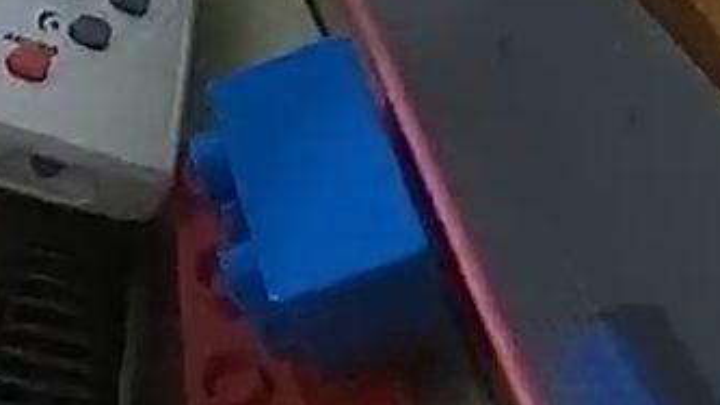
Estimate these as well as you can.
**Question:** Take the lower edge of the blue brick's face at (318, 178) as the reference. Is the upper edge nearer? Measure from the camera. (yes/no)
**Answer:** no

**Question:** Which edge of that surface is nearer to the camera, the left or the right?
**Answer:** right

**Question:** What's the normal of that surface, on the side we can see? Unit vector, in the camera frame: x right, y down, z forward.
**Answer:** x=-0.17, y=-0.42, z=-0.89

